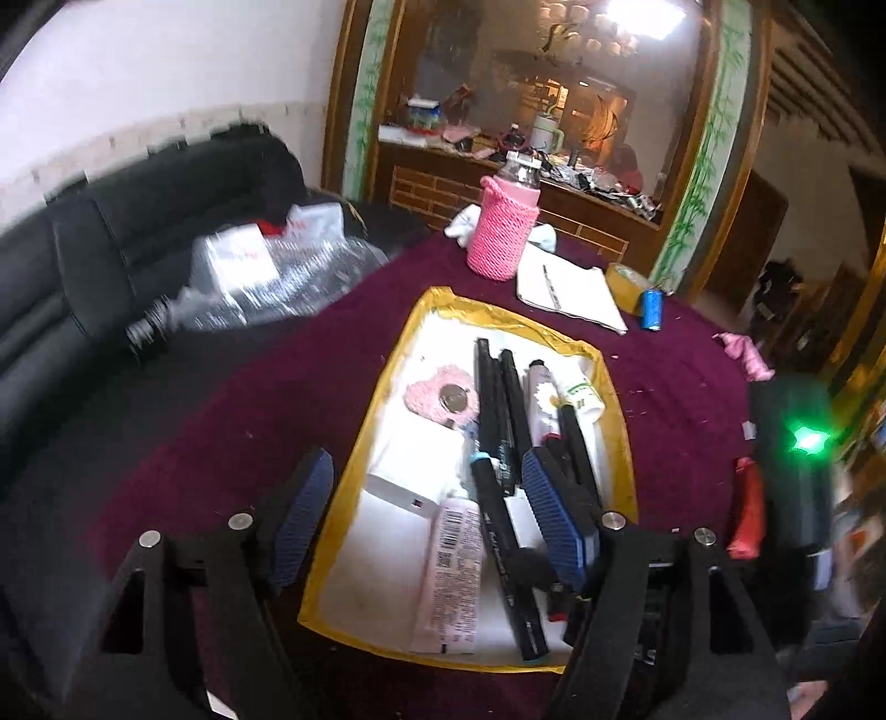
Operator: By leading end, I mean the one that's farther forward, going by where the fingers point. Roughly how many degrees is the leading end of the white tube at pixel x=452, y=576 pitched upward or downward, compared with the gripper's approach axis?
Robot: 34° up
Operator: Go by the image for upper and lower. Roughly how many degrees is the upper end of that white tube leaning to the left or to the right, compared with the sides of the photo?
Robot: 7° right
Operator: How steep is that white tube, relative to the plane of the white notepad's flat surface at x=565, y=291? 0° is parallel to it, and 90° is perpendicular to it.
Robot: 4°
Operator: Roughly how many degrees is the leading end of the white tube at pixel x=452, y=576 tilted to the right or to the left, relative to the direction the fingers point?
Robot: 9° right
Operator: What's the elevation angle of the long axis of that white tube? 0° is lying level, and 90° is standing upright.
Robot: 9°
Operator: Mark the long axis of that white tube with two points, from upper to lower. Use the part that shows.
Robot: x=461, y=496 and x=442, y=655
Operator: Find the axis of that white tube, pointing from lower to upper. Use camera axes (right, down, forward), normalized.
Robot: x=0.10, y=-0.74, z=0.66
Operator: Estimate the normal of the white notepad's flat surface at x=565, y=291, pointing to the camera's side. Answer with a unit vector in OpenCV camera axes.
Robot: x=0.22, y=-0.69, z=-0.69
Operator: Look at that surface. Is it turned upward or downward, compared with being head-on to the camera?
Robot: up
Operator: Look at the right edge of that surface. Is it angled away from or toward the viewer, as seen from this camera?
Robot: away
